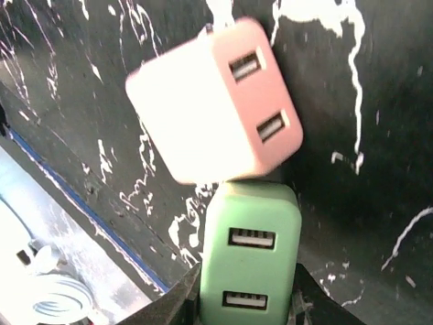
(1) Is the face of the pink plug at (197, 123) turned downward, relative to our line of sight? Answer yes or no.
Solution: Yes
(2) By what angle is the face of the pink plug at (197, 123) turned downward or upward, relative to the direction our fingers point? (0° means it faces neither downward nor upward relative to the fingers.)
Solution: 10° upward
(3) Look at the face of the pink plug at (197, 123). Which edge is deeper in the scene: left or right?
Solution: The left edge
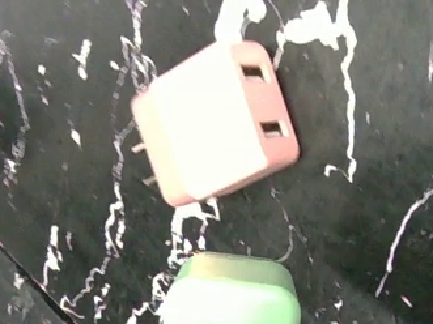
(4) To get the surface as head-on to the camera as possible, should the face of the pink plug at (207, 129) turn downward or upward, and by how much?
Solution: Turn it 6° upward
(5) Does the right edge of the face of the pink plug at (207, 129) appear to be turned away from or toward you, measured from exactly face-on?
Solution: Toward me
